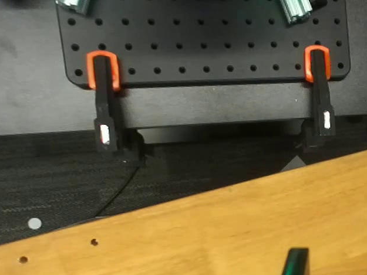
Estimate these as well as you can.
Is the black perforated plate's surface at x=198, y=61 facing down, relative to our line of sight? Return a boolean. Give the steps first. Normal (right, down, forward): [-0.09, -0.07, -0.99]
Result: false
